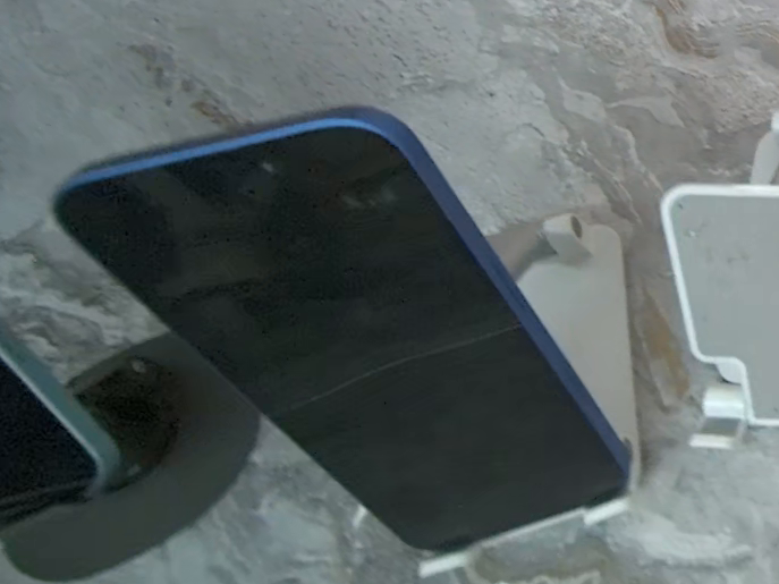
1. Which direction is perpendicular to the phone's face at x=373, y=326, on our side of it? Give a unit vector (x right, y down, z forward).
(-0.25, 0.64, -0.72)
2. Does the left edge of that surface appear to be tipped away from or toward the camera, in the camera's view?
away
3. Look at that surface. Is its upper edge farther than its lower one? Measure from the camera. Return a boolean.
false
